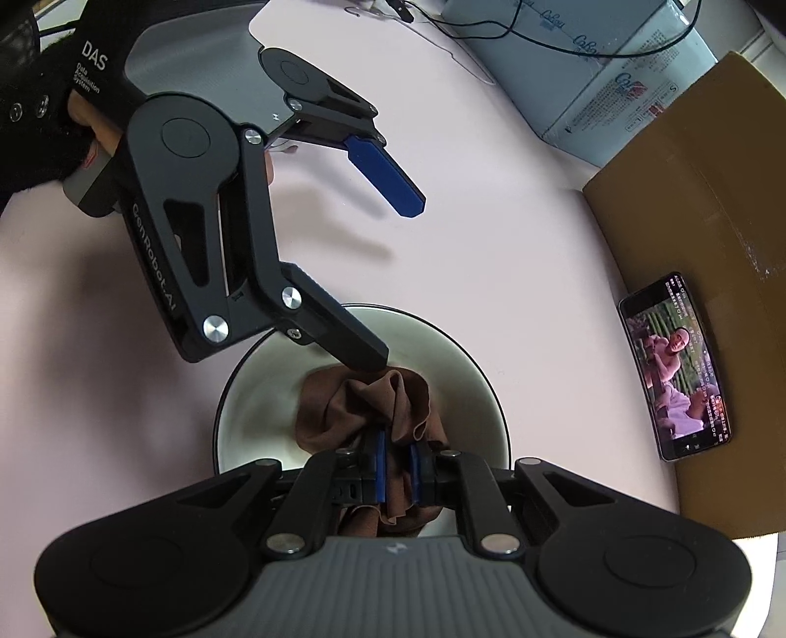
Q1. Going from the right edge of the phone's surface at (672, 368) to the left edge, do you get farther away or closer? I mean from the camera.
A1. farther away

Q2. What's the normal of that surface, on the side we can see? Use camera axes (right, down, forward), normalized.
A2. [-0.80, -0.06, -0.60]

